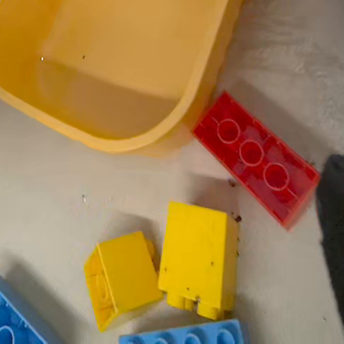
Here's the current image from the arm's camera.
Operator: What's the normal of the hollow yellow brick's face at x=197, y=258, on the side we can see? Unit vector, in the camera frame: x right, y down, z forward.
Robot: [-0.30, -0.21, -0.93]
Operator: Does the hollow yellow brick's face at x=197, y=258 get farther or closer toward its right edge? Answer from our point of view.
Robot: closer
